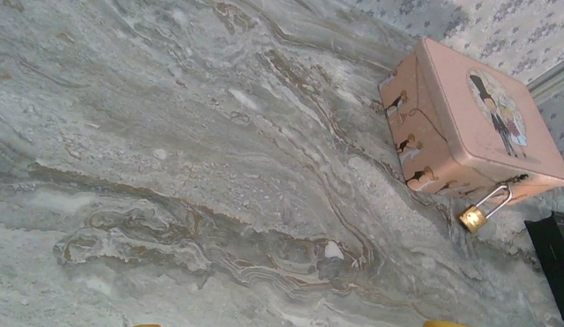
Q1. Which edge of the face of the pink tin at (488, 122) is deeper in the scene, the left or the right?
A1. Right.

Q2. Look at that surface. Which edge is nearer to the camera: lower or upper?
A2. Lower.

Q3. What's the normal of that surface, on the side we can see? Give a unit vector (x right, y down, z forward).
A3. x=0.46, y=-0.49, z=-0.75

